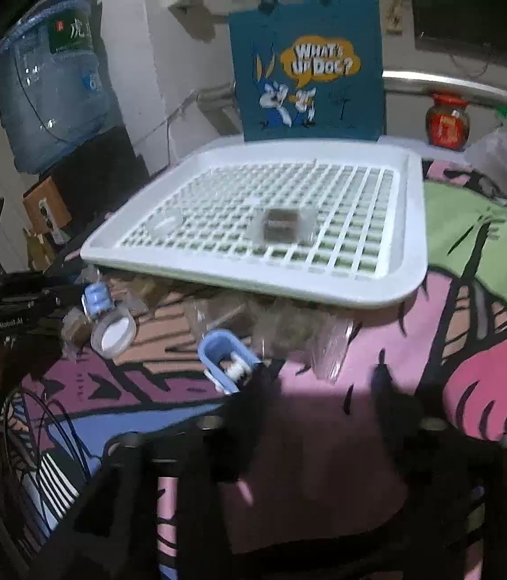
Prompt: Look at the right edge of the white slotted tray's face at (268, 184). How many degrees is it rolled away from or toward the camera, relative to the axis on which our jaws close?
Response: 4° toward

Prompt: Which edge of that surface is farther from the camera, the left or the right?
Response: Left

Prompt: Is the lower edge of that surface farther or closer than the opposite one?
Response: Closer

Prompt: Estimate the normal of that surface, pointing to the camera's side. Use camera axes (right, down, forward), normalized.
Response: [-0.24, -0.69, -0.68]

